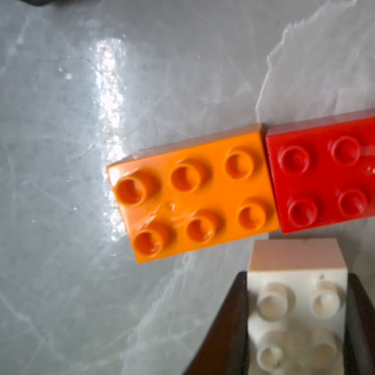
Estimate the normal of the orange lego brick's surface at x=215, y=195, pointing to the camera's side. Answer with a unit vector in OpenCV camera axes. (-0.28, 0.31, -0.91)
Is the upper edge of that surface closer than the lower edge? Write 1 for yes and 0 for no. 1
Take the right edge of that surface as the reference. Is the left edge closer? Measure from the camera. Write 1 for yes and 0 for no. 0
